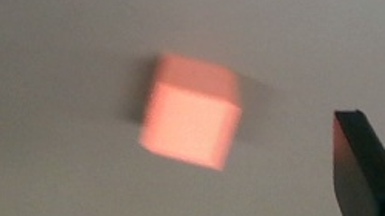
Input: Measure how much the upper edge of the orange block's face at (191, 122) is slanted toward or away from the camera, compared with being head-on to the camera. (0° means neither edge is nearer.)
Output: toward the camera by 31 degrees
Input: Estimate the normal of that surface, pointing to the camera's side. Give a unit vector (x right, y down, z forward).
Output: [-0.02, 0.50, -0.86]
